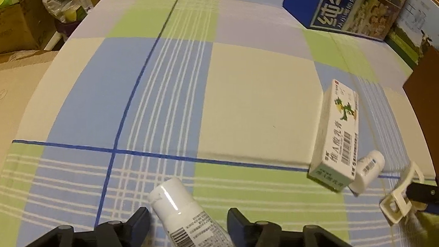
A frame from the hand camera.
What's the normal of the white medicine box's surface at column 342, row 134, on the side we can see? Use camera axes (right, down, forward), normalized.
[0.14, -0.59, -0.80]

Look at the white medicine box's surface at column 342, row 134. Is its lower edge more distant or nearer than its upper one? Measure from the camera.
nearer

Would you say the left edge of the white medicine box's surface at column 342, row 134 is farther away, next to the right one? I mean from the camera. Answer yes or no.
no

